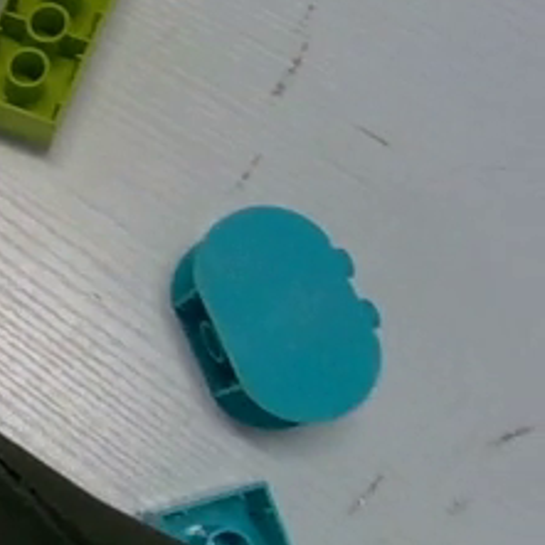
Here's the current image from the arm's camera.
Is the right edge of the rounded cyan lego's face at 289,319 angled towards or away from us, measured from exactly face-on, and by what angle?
18 degrees away from us
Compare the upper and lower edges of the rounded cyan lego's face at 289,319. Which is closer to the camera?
the lower edge
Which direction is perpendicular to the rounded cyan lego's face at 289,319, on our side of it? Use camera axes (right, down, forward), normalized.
(0.29, -0.22, -0.93)
